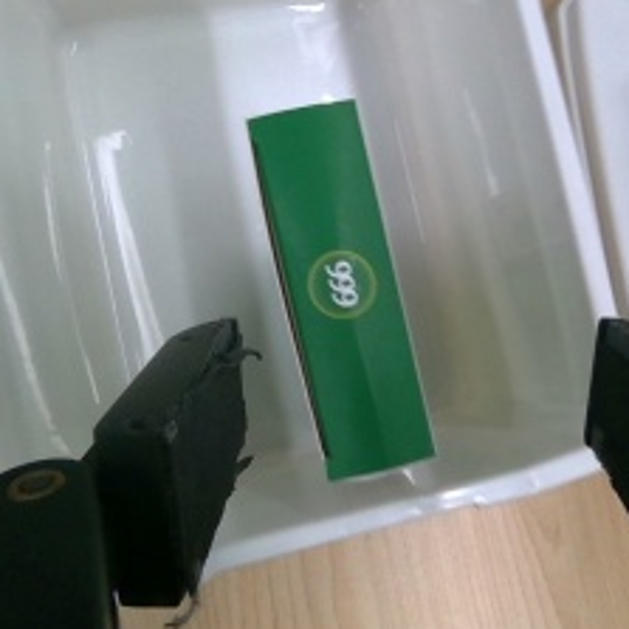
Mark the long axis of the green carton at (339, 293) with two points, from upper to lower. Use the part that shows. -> (294, 111) and (383, 470)
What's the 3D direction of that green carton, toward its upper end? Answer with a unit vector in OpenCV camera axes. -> (-0.24, -0.97, 0.09)
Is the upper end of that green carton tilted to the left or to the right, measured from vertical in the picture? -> left
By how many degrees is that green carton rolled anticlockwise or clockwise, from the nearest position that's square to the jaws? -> anticlockwise by 15°
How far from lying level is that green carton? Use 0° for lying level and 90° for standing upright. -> 1°
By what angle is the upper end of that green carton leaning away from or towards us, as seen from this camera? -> away by 7°
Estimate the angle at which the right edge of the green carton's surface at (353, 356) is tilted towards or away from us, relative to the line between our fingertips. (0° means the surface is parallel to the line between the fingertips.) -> away by 2°
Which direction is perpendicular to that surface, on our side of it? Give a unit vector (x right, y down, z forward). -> (-0.04, -0.04, -1.00)
